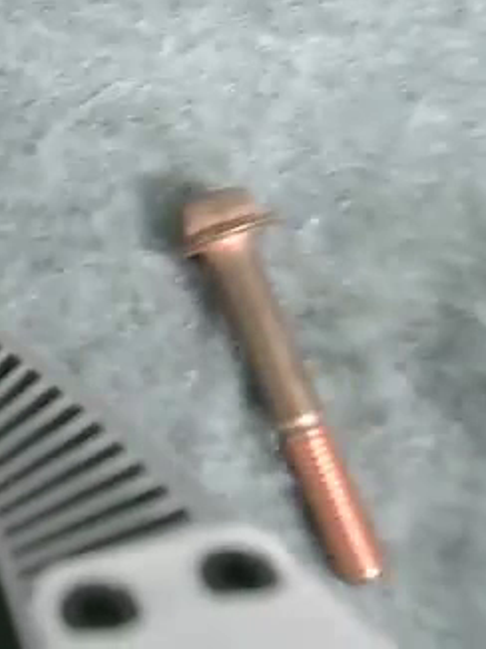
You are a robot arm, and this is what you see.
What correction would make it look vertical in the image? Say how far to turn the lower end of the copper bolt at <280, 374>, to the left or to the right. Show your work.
Ends: lower <363, 582>; upper <208, 193>
Result: Turn it 22° left.

